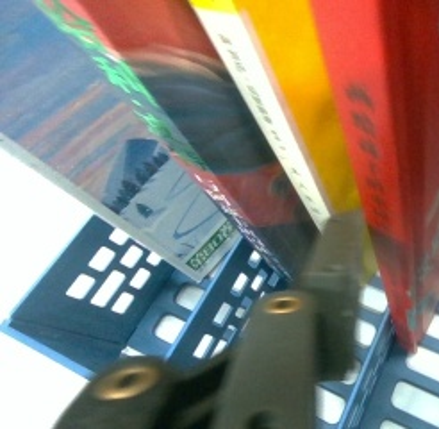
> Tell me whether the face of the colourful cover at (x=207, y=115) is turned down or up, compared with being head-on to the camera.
Down.
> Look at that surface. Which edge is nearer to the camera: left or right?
The left edge.
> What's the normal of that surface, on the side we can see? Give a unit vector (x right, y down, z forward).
x=0.68, y=0.44, z=-0.59
